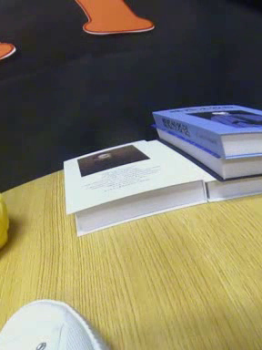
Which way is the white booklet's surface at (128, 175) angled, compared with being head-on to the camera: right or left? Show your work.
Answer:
Normal (right, down, forward): (-0.28, -0.89, -0.37)
Result: Left.
